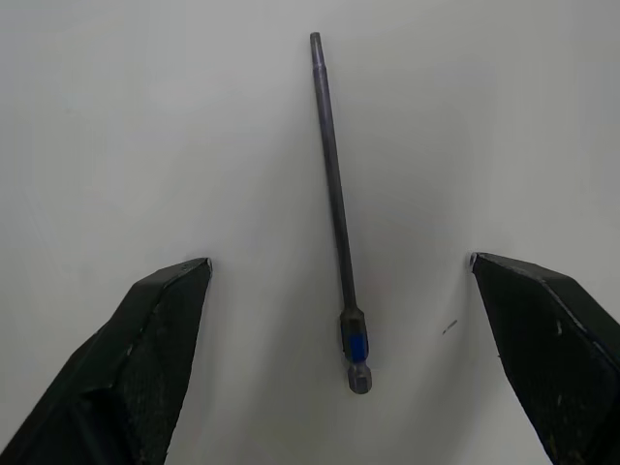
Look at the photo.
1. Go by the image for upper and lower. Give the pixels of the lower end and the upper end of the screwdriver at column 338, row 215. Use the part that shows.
column 361, row 393 and column 314, row 32
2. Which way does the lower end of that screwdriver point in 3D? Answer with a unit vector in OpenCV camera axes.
[0.14, 0.98, 0.11]
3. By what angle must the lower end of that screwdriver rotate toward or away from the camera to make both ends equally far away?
turn it toward the camera by 5°
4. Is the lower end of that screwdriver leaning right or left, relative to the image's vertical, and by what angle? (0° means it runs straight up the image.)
right by 7°
